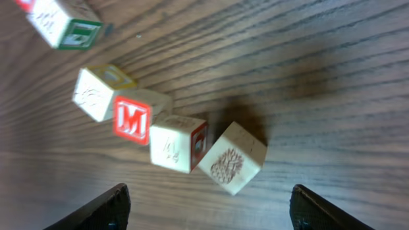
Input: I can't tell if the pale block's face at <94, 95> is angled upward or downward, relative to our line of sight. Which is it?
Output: Down.
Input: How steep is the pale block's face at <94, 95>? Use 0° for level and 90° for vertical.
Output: 1°.
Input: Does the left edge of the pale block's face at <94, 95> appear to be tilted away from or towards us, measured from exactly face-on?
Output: Away.
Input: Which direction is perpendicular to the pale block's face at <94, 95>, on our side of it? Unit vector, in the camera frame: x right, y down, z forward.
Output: x=-0.38, y=0.27, z=-0.89
